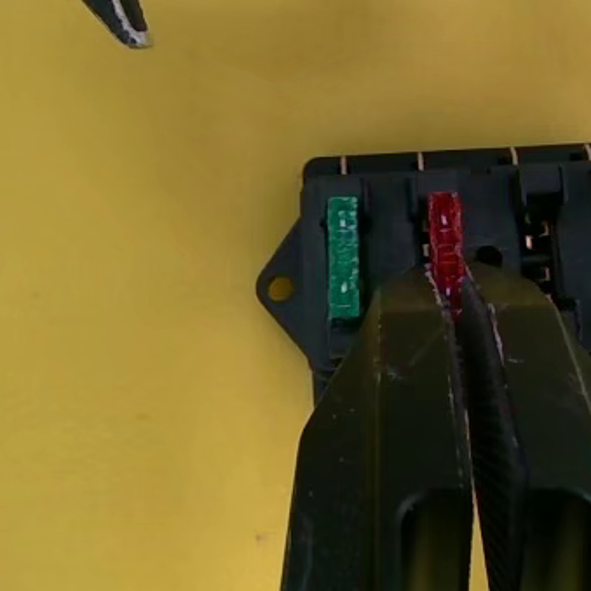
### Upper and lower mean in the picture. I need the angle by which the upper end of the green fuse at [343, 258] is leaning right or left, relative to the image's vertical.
Left by 2°.

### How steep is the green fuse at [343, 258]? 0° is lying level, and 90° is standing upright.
4°.

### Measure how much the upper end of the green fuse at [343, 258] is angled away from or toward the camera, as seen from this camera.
Away by 5°.

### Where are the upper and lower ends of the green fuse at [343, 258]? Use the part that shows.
[342, 197] and [345, 319]

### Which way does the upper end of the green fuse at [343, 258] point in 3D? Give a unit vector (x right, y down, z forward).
(-0.02, -1.00, 0.04)

